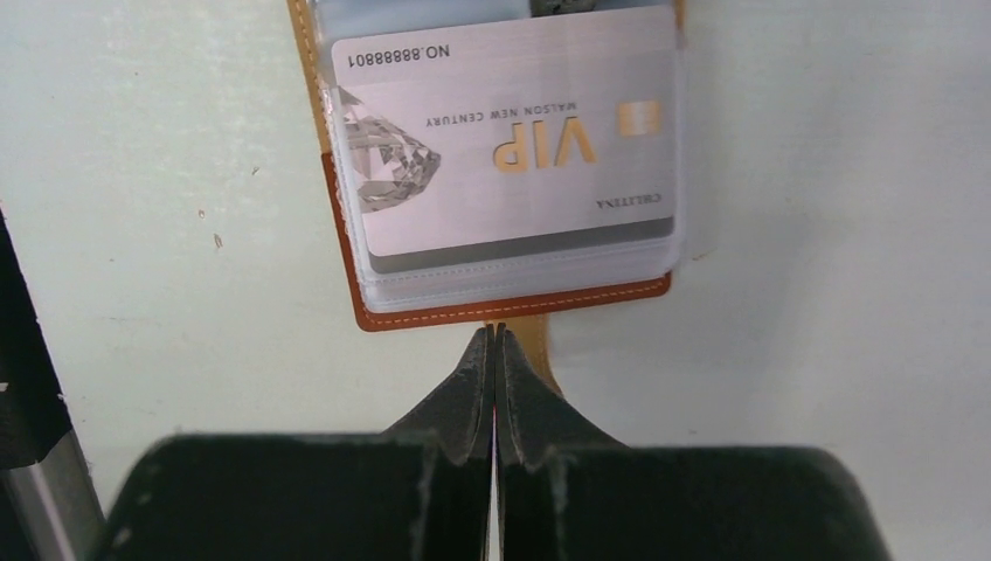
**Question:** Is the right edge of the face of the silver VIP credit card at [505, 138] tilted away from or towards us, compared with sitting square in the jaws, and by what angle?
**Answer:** 7 degrees away.

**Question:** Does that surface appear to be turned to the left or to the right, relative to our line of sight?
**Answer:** Right.

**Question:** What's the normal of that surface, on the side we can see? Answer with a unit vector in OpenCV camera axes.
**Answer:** (0.12, 0.27, -0.95)

